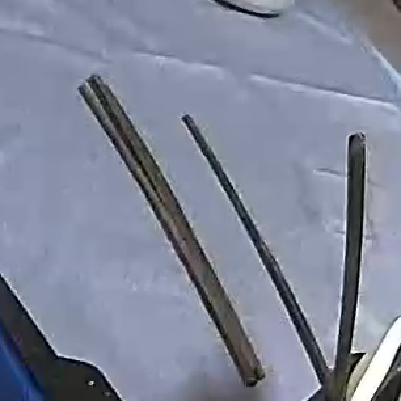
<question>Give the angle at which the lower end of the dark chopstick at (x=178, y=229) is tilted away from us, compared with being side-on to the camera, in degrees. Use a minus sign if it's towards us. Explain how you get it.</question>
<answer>Ends: lower (x=256, y=384); upper (x=88, y=79)
Axis, upper to lower (right, down, forward): x=0.49, y=0.74, z=-0.47
Result: -28</answer>
